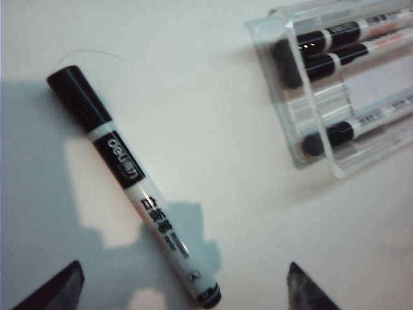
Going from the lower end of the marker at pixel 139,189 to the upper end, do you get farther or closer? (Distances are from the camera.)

Closer

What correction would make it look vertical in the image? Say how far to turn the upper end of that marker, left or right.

Turn it right by 31 degrees

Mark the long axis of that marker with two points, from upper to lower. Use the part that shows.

64,68 and 211,308

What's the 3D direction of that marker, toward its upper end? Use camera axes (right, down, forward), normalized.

(-0.48, -0.86, -0.14)

